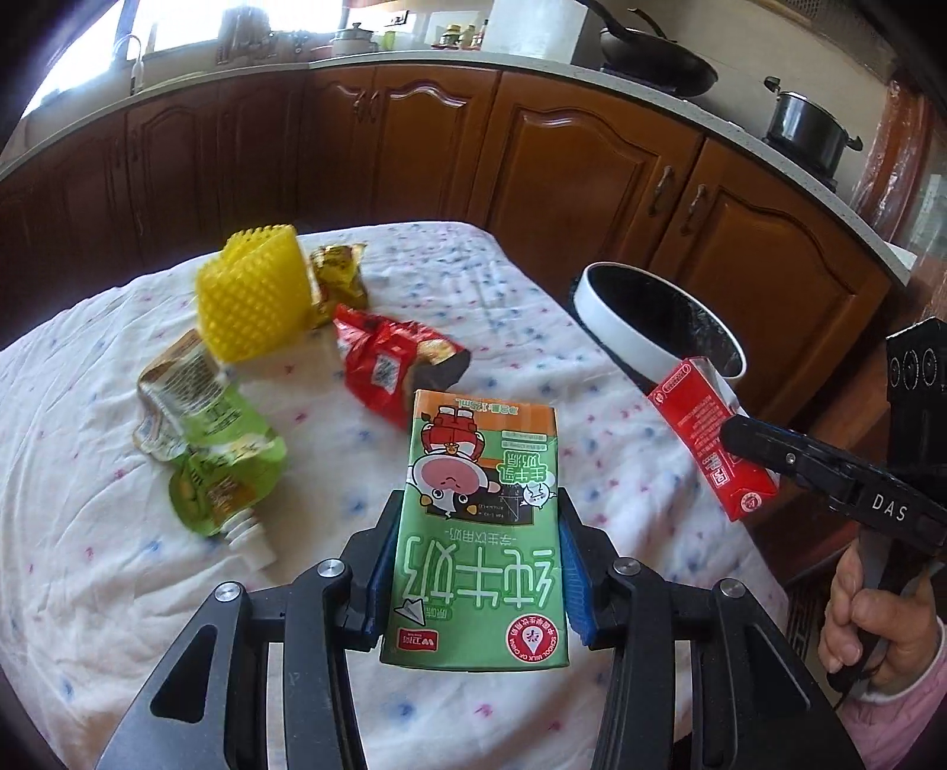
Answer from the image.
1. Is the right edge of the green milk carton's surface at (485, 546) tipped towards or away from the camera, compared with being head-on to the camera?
Away.
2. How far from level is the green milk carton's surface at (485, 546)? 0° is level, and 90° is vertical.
6°.
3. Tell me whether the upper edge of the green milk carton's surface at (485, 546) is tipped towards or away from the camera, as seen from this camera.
Away.
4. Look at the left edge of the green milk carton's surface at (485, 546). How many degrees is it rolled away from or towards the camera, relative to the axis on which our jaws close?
Towards by 7°.
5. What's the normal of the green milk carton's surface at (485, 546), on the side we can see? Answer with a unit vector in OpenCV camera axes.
x=0.12, y=-0.64, z=-0.76
